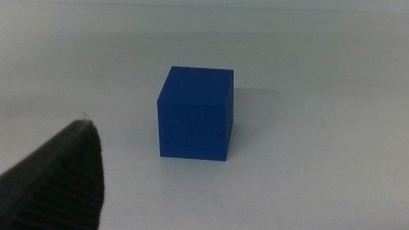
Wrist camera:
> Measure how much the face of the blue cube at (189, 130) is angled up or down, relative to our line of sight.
40 deg down
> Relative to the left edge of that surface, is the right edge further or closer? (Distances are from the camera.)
closer
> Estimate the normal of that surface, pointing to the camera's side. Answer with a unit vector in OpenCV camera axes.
[-0.14, 0.62, -0.77]
